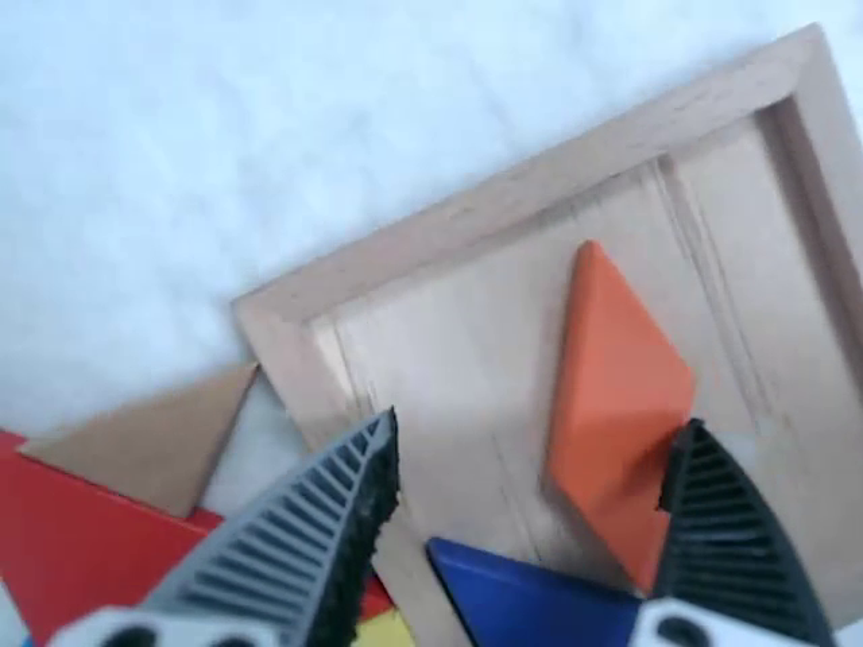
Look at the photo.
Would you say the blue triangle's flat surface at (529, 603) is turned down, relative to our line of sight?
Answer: Yep
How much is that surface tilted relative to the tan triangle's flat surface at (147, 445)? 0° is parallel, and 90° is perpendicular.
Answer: 2 deg
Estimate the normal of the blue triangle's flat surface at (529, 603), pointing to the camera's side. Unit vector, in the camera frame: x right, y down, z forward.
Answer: x=0.03, y=0.15, z=-0.99
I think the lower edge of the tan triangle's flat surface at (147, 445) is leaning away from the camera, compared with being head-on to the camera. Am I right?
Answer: Yep
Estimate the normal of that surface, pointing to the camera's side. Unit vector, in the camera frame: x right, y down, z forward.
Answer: x=0.06, y=0.16, z=-0.99
